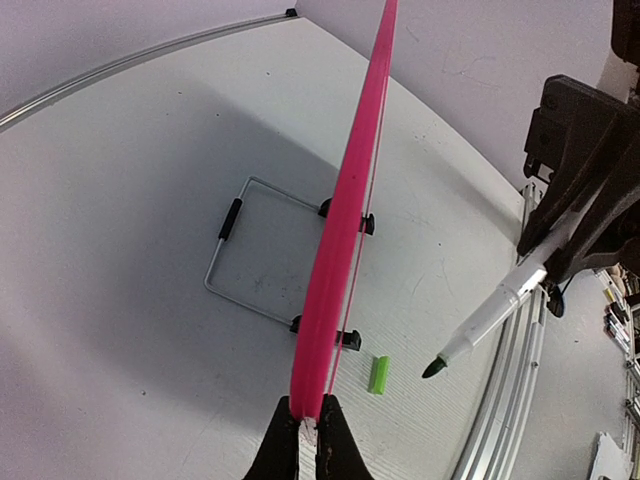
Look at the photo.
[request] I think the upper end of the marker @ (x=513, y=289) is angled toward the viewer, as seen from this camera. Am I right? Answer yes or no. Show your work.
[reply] Ends: upper (x=591, y=190); lower (x=423, y=378)
Axis, lower to upper (right, down, forward): [0.79, -0.59, 0.16]
Result: No
